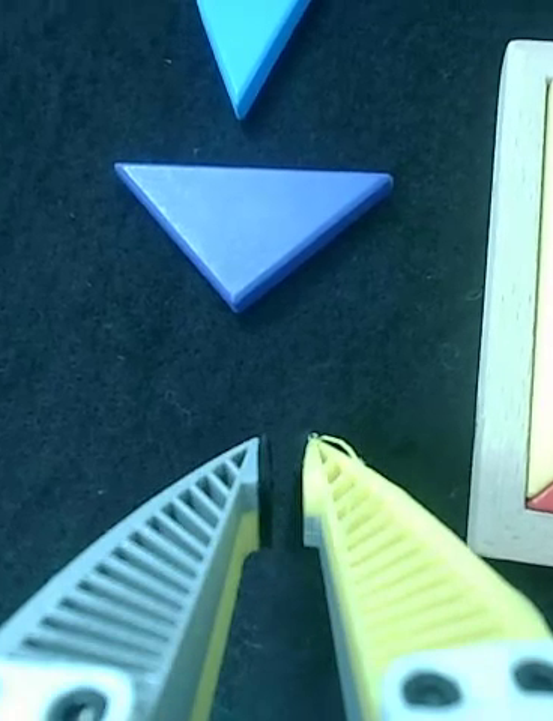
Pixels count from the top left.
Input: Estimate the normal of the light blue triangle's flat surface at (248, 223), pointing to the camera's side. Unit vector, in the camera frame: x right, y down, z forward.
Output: [-0.12, -0.23, -0.97]
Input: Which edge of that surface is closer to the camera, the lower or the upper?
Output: the lower edge
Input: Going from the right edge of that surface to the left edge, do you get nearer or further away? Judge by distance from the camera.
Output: further away
